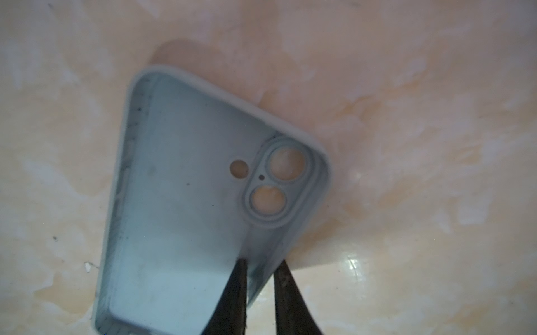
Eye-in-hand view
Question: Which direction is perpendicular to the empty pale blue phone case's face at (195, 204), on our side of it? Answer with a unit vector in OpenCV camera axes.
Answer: [-0.02, 0.40, -0.92]

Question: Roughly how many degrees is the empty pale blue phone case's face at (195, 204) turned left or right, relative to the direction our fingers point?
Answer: 4 degrees left

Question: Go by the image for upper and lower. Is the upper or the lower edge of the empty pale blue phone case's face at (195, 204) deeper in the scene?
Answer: lower

